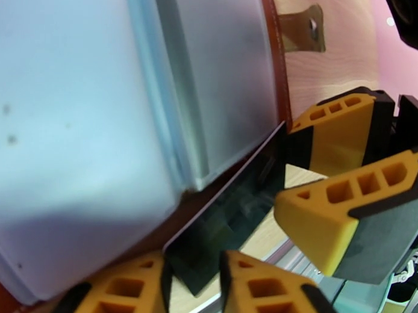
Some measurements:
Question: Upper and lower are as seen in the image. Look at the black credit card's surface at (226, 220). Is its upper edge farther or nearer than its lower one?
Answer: nearer

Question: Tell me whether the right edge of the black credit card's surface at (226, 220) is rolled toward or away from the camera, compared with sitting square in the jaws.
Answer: away

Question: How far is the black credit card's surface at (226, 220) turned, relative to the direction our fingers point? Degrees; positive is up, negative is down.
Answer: 15

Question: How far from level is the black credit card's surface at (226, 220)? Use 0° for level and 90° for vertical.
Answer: 3 deg

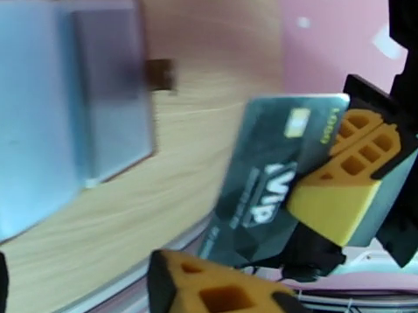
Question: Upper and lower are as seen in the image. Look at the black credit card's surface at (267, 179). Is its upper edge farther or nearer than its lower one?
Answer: nearer

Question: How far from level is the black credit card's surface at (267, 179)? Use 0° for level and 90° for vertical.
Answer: 45 deg

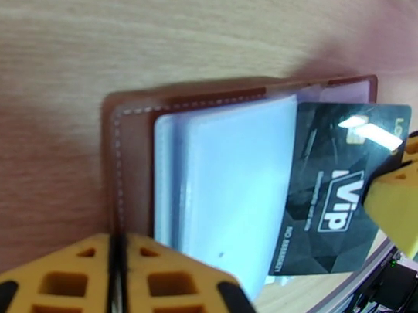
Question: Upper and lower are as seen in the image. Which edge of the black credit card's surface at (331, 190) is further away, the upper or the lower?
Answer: lower

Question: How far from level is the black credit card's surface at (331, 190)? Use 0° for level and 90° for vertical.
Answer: 46 deg

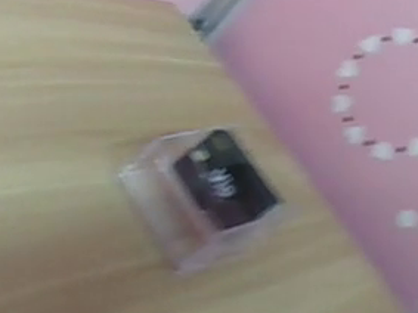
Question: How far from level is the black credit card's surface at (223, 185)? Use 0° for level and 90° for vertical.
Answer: 50 deg

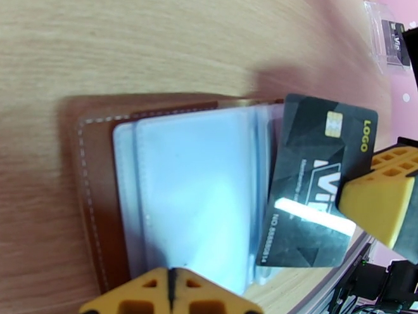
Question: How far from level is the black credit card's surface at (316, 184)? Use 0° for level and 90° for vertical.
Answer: 44 deg

